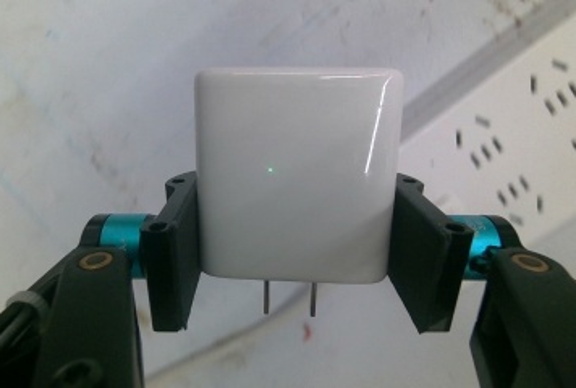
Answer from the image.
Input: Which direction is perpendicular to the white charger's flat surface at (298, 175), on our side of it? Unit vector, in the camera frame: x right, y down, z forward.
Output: (0.00, 0.23, -0.97)
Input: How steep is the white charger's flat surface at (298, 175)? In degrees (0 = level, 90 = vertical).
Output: 3 deg.
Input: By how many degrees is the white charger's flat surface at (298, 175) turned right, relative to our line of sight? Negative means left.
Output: 2
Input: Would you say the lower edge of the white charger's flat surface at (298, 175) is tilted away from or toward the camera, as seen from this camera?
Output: Away.
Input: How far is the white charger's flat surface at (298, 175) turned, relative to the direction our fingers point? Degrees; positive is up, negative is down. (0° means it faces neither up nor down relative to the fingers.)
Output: 4
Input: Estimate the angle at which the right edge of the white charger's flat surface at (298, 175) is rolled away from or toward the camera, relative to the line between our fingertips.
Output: Toward by 5 deg.
